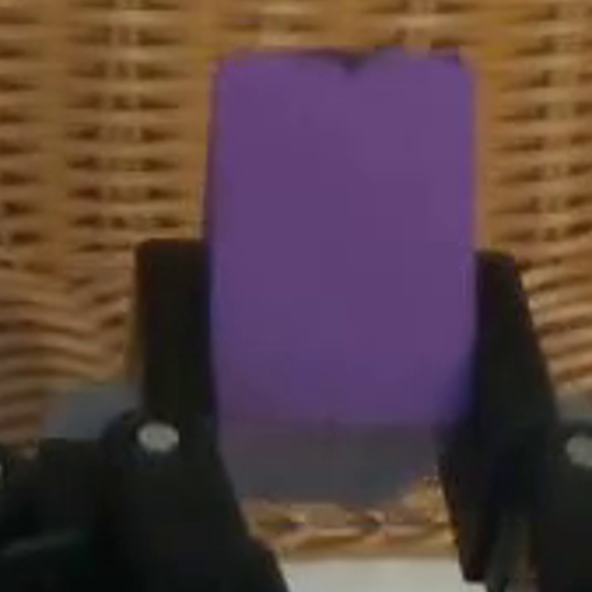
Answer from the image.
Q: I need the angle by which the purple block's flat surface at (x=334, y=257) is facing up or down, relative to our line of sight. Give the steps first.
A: Normal (right, down, forward): (0.14, -0.37, -0.92)
Result: up by 23°
